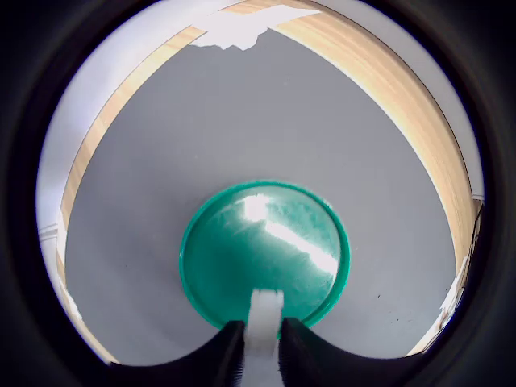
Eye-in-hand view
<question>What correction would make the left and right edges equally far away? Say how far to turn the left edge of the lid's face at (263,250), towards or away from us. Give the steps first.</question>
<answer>Normal (right, down, forward): (0.00, -0.02, -1.00)
Result: Turn it 1 degree away from us</answer>
